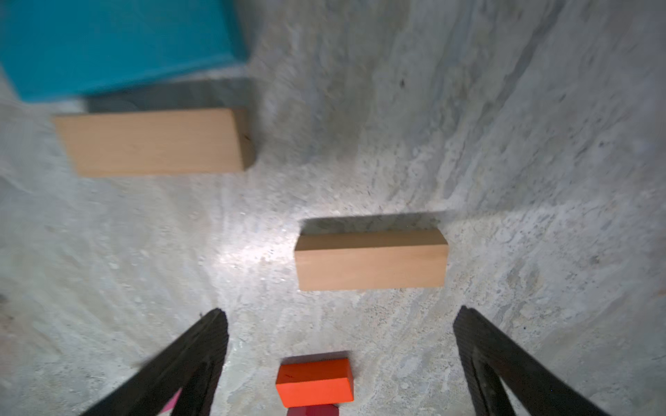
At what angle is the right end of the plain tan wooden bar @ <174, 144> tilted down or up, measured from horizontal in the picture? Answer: 1° up
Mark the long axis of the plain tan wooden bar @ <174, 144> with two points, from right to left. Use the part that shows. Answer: <253, 142> and <60, 147>
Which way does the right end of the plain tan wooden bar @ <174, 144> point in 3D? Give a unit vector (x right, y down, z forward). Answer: x=1.00, y=-0.01, z=-0.06
